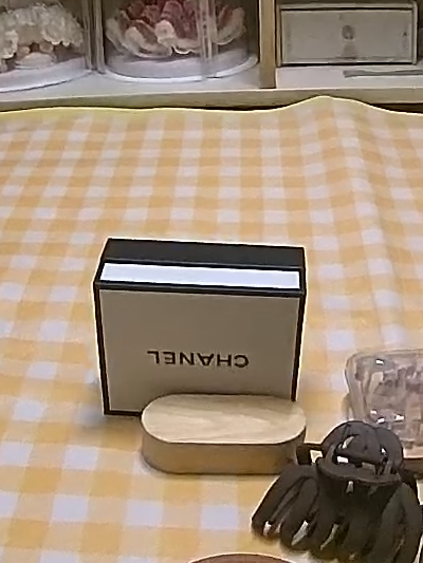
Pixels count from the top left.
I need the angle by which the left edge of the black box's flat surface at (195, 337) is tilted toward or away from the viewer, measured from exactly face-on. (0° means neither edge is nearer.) Away from the viewer by 4°.
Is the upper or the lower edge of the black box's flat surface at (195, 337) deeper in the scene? The lower edge.
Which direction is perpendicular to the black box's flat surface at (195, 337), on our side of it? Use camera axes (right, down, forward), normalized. [-0.05, 0.49, -0.87]
